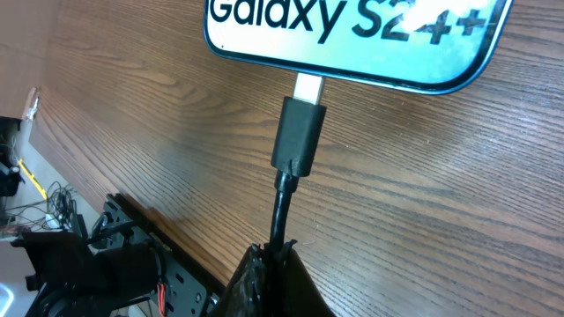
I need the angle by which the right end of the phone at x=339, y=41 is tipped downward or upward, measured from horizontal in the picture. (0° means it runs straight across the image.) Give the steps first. Ends: right x=494, y=54; left x=204, y=31
Result: Down by 5 degrees.
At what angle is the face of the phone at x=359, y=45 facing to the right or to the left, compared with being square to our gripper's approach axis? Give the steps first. Normal (right, down, forward): [-0.51, 0.18, -0.84]
Fingers: [0.00, -0.42, 0.91]
Result: Left by 31 degrees.
